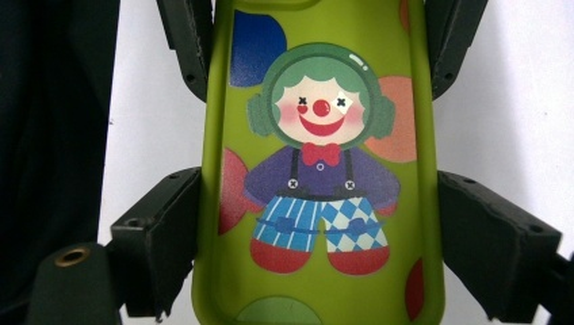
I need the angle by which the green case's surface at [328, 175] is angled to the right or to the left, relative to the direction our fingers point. left by 1 degree
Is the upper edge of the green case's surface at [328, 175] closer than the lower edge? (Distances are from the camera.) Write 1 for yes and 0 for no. 0
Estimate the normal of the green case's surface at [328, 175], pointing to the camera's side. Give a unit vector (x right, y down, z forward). (0.00, -0.20, -0.98)
